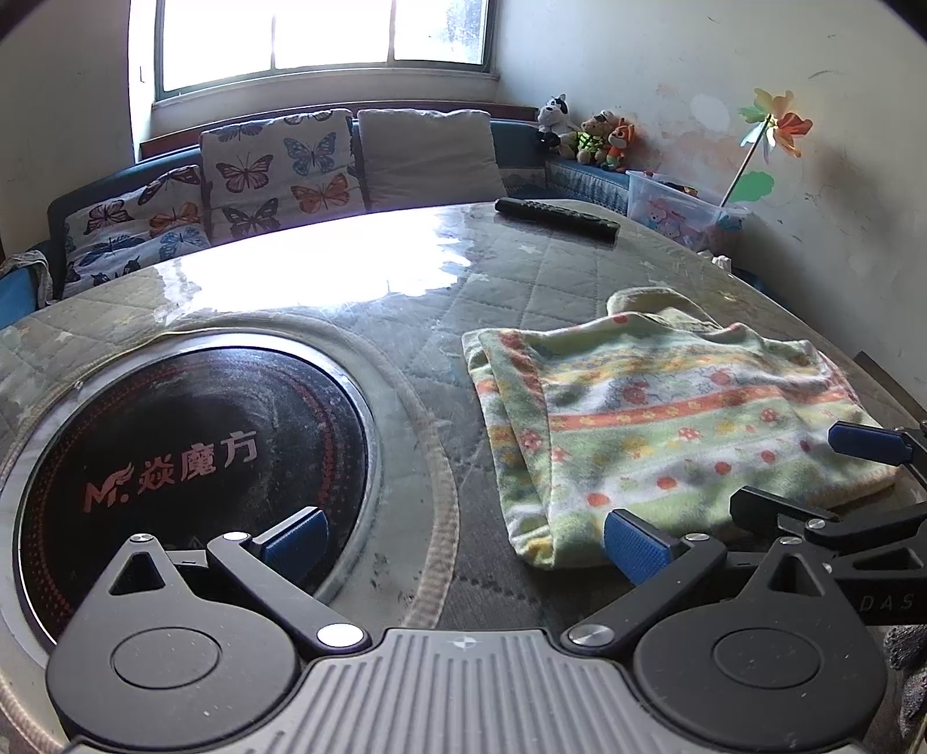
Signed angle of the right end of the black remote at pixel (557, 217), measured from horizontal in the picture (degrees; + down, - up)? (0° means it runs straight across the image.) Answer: 14
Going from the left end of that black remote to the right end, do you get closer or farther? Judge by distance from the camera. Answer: closer
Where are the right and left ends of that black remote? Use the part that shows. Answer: (618, 234) and (495, 203)
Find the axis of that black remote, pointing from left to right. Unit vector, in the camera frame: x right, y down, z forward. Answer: [0.89, 0.32, -0.31]
